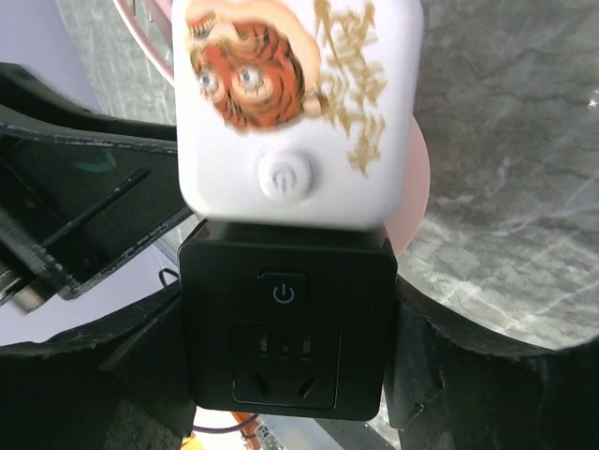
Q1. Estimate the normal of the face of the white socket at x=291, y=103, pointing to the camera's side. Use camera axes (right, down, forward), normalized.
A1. [-0.09, 0.38, -0.92]

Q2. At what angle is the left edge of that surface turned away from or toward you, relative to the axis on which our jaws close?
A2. 3 degrees away

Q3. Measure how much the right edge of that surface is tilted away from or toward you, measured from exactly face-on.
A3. 6 degrees toward

